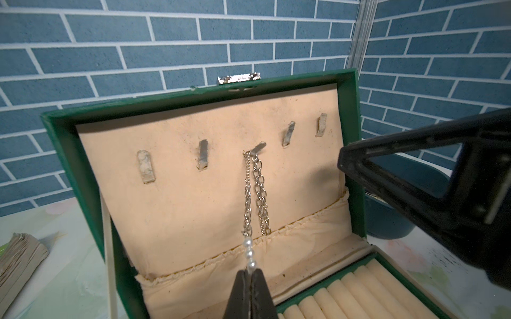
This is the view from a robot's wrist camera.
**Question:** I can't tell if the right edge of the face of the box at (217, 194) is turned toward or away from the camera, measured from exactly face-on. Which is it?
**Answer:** away from the camera

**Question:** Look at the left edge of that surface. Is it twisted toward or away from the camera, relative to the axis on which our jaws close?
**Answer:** toward the camera

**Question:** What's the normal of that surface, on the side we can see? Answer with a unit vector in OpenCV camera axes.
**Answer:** x=0.44, y=0.01, z=-0.90

